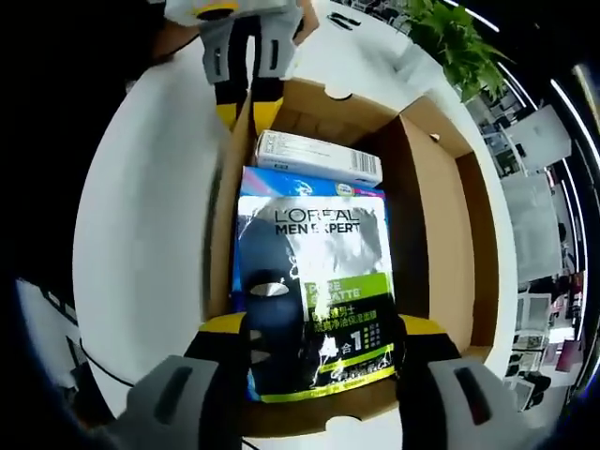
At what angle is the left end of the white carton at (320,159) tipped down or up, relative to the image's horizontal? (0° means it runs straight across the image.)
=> 13° up
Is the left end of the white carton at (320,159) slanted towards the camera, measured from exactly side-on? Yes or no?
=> yes
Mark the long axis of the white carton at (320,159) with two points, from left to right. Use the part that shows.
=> (256,146) and (382,176)
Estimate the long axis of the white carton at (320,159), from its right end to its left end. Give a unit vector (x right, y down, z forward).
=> (-0.96, -0.12, -0.25)
